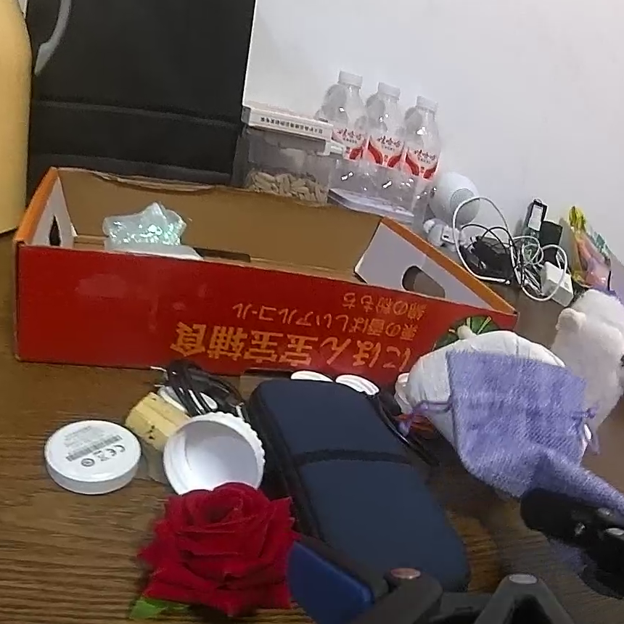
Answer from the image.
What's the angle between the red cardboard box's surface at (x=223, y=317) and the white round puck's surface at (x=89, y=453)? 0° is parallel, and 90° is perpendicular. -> 89 deg
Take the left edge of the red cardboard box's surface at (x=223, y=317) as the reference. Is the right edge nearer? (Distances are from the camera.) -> No
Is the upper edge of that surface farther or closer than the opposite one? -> Closer
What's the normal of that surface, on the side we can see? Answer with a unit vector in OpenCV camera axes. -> (0.31, 0.47, -0.82)
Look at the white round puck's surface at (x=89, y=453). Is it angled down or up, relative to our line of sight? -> Up
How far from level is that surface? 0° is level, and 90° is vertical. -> 4 deg
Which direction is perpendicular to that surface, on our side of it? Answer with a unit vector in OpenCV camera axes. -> (0.22, -0.88, -0.43)
